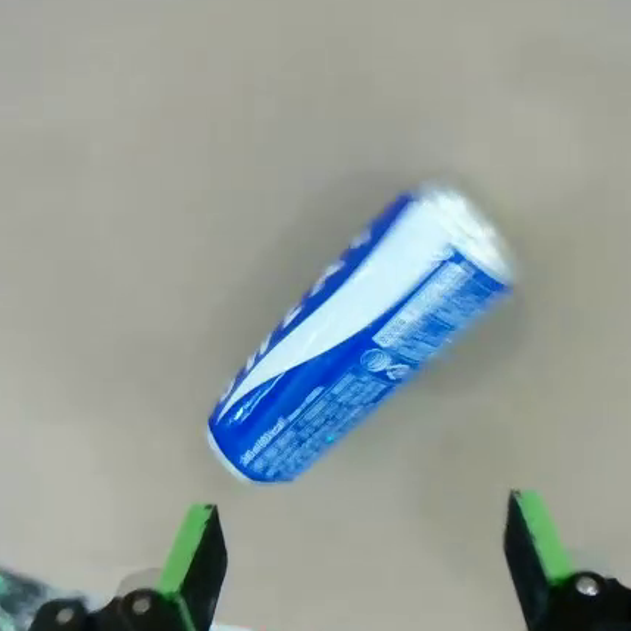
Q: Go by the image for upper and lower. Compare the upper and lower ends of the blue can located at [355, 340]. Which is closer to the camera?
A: upper
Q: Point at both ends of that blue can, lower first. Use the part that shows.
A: [228, 467] and [480, 212]
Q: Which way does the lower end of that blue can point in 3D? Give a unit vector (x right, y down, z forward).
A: x=-0.61, y=0.67, z=0.43
